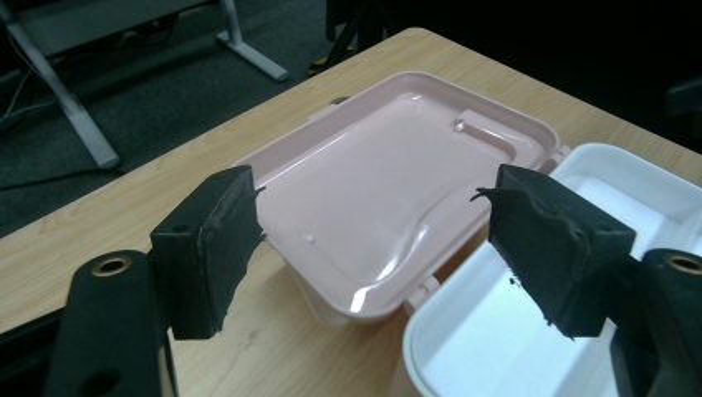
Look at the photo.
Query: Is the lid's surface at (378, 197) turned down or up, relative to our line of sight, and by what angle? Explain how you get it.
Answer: Normal (right, down, forward): x=-0.08, y=-0.63, z=-0.77
Result: 39 degrees up
